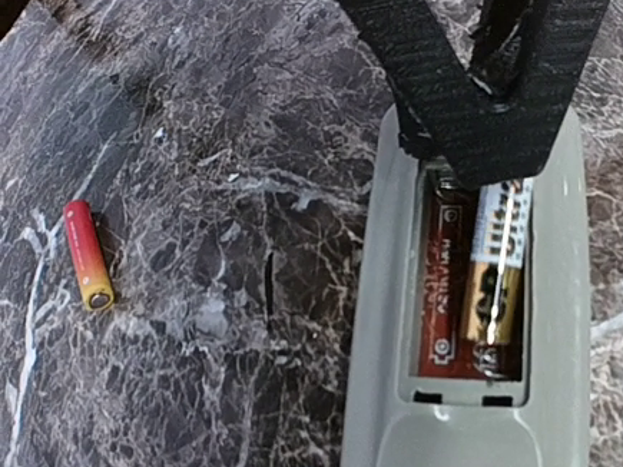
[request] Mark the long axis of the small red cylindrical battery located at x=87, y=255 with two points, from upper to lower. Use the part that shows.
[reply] x=73, y=201 and x=103, y=309
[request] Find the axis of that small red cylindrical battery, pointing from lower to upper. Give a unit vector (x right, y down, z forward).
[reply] [-0.47, -0.70, 0.54]
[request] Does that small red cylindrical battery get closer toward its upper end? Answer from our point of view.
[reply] no
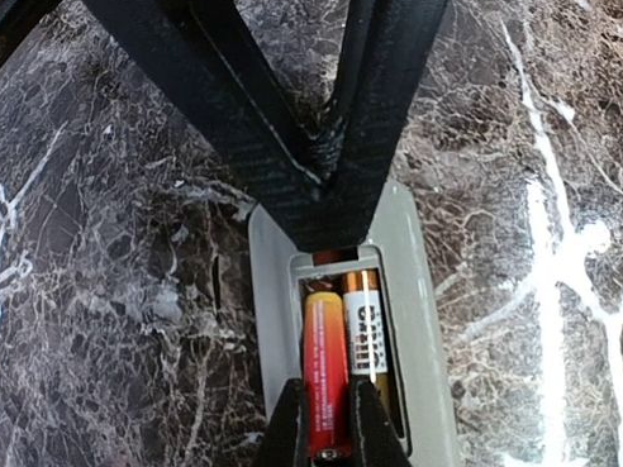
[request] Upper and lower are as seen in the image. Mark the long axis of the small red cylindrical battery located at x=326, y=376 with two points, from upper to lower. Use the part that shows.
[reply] x=323, y=292 and x=330, y=460
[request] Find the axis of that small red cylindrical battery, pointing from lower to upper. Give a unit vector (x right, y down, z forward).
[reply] [-0.02, -0.79, 0.61]
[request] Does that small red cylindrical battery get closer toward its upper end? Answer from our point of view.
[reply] no
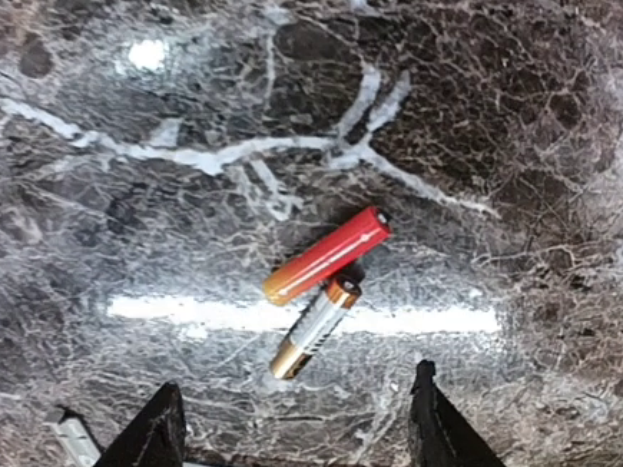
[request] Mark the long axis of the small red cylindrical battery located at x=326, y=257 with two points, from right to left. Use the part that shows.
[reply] x=386, y=217 and x=266, y=296
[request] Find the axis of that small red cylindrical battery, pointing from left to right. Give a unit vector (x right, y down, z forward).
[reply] [0.77, -0.53, -0.36]
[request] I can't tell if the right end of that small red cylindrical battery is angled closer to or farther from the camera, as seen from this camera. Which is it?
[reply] closer to the camera
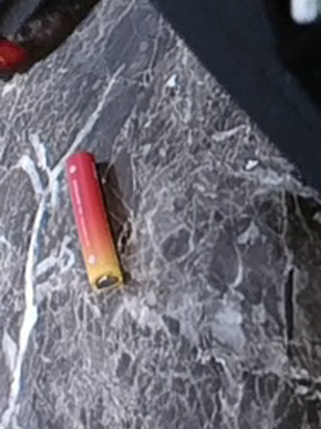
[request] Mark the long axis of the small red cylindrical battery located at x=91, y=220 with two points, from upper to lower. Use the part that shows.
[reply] x=77, y=152 and x=109, y=287
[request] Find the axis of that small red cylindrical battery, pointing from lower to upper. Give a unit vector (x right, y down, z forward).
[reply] [-0.26, -0.83, 0.49]
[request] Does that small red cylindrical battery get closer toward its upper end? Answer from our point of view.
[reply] no
